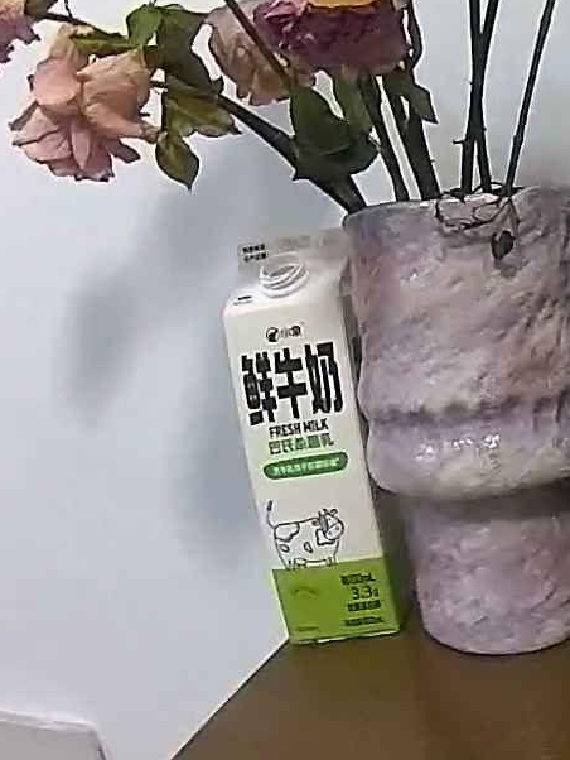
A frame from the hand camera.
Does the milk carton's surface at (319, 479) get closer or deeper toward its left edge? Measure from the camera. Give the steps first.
Normal (right, down, forward): (-0.30, 0.17, -0.94)
Result: Deeper.
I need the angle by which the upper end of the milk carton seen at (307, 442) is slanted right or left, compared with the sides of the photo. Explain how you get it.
Ends: upper (280, 240); lower (348, 643)
Result: Left by 9 deg.
